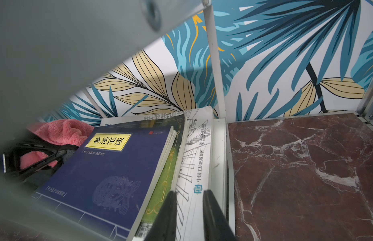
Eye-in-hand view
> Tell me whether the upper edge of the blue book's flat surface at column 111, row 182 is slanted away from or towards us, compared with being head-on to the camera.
away
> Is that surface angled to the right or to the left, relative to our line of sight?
left
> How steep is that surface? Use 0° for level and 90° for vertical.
3 degrees
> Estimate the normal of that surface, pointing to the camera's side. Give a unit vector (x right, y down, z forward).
(-0.30, -0.72, -0.62)
